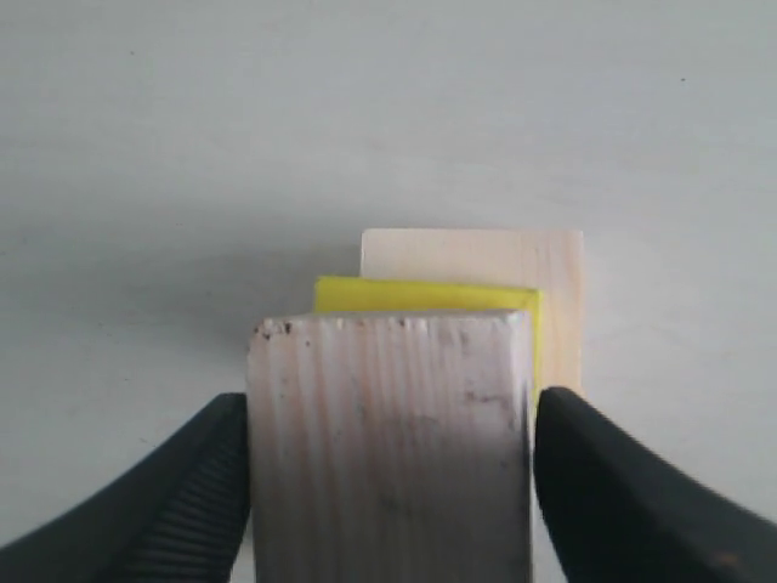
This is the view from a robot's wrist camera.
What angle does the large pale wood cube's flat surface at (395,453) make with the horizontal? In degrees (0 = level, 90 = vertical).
10°.
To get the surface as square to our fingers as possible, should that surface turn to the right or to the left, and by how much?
Turn it right by 9°.
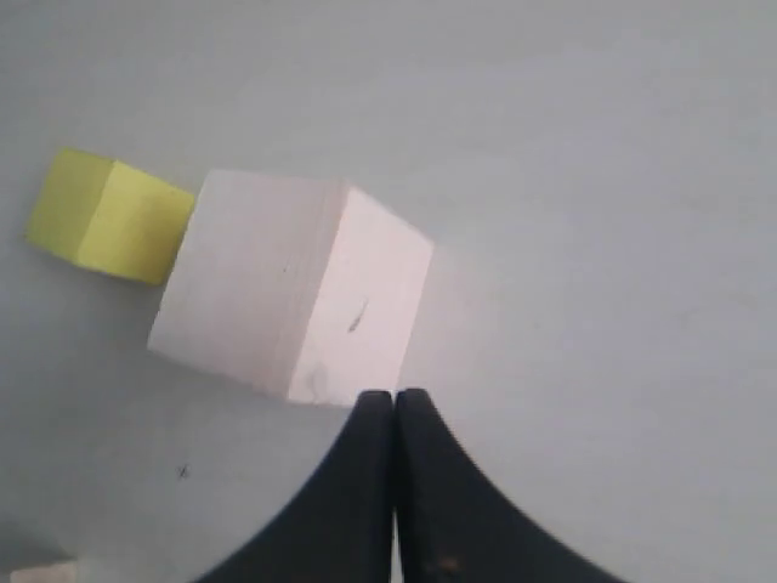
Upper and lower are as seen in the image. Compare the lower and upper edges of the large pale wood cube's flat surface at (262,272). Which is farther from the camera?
Upper.
